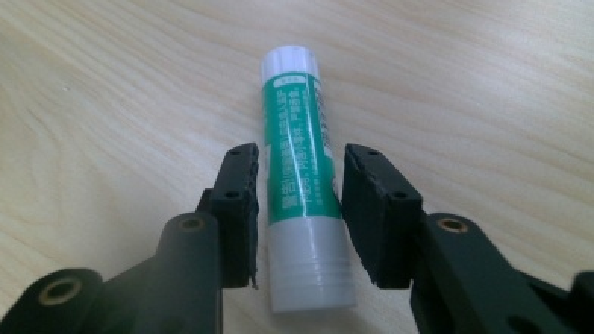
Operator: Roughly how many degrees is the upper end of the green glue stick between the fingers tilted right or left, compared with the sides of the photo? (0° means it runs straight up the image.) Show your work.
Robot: Ends: upper (286, 46); lower (315, 309)
Result: 6° left
